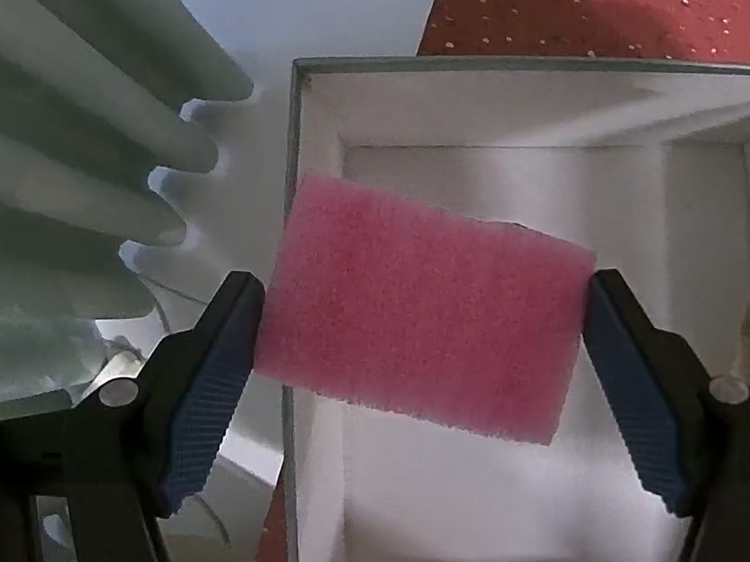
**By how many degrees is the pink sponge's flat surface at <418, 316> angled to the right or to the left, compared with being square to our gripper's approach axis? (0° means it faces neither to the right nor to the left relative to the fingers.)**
5° right.

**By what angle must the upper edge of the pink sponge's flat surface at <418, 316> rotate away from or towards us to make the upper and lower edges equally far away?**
Turn it 5° away from us.

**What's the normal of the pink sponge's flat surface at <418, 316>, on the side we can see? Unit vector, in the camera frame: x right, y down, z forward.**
x=0.00, y=0.03, z=-1.00

